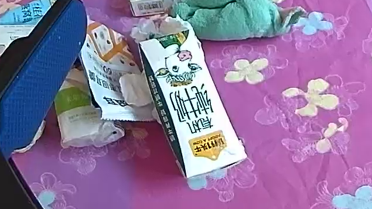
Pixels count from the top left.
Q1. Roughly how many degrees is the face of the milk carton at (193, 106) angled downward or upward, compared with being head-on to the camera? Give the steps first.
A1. Normal (right, down, forward): (0.05, -0.18, -0.98)
Result: Up by 10°.

